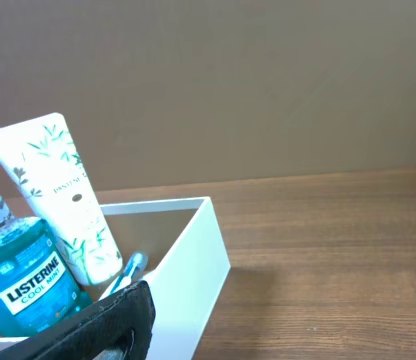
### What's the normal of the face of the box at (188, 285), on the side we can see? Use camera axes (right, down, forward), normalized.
(0.92, -0.06, -0.40)

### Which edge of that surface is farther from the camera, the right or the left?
right

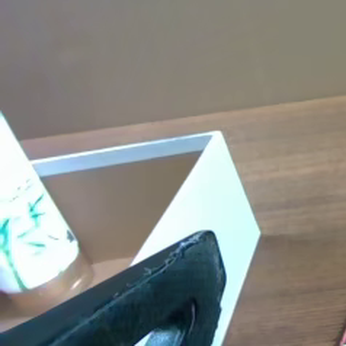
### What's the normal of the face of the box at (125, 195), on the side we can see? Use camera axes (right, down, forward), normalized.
(-0.37, 0.56, -0.74)

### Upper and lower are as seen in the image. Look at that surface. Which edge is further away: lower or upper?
lower

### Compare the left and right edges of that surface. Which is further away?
left

